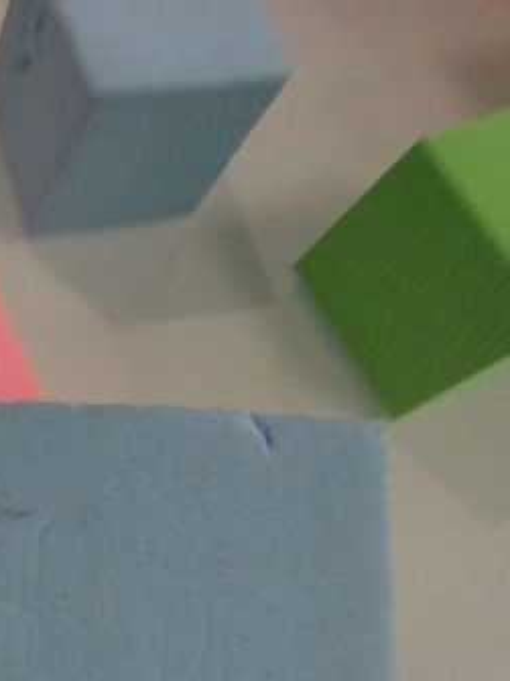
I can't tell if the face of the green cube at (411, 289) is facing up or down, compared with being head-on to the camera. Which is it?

down

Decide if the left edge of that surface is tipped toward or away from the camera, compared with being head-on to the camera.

away from the camera

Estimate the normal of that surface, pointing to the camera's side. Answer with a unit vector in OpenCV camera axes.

x=-0.74, y=0.31, z=-0.59

